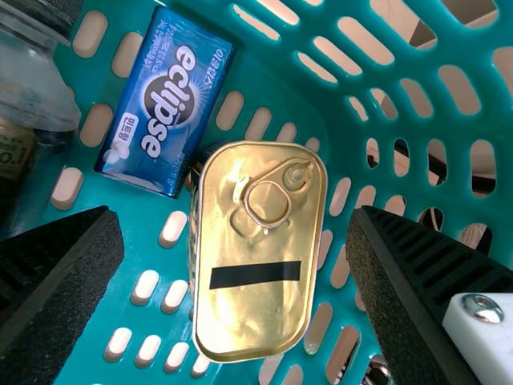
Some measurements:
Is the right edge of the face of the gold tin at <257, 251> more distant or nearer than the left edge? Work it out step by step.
Normal (right, down, forward): (0.30, 0.21, -0.93)
Result: more distant

